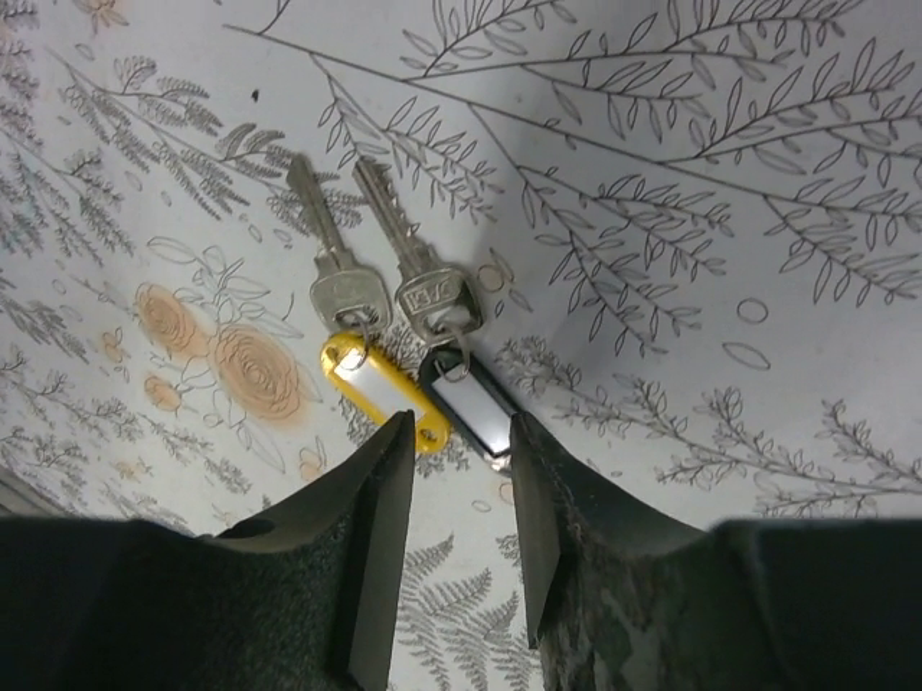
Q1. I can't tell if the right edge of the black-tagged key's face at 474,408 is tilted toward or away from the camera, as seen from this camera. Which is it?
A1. toward

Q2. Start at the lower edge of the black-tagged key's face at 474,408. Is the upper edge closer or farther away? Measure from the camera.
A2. closer

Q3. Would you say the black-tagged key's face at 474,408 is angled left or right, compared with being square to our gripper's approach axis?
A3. left

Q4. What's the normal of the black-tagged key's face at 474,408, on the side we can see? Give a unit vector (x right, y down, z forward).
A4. [-0.35, 0.44, -0.83]

